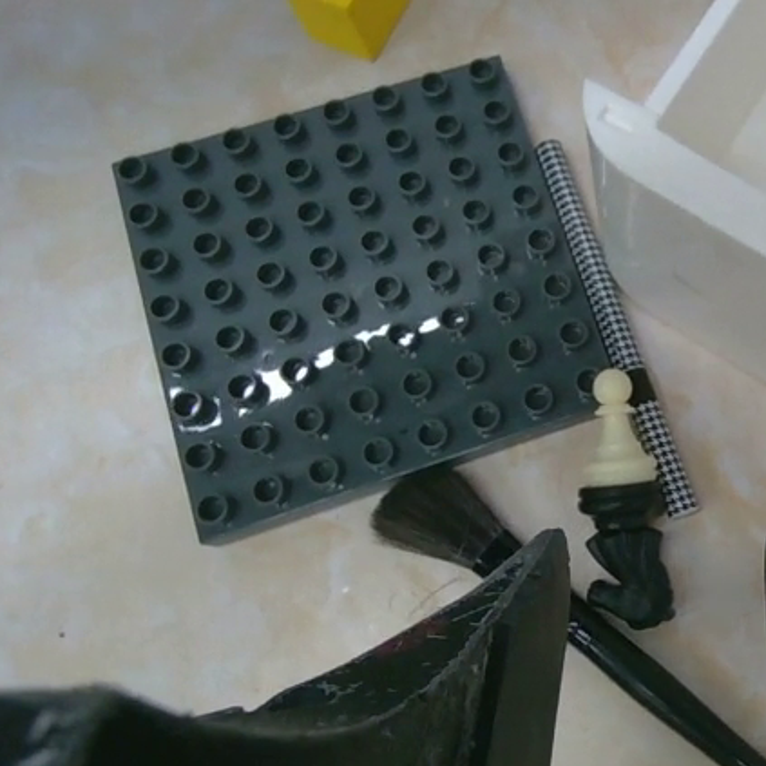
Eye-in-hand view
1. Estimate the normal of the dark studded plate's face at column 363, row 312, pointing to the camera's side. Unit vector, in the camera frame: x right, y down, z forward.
(-0.30, -0.30, -0.90)
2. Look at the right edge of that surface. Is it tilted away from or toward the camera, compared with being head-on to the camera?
Toward.
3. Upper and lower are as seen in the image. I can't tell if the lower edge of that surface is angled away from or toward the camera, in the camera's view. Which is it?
Toward.
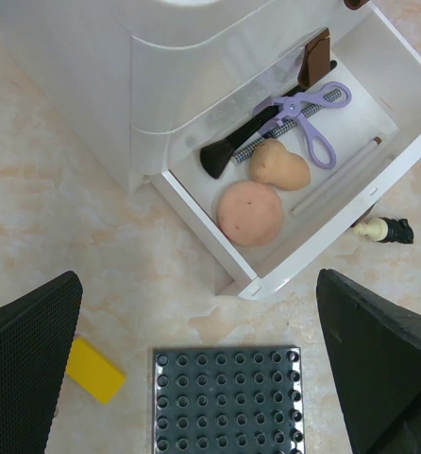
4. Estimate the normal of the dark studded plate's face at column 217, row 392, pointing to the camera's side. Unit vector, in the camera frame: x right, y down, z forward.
(0.19, -0.16, -0.97)
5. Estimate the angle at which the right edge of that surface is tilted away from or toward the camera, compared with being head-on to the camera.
12° away.
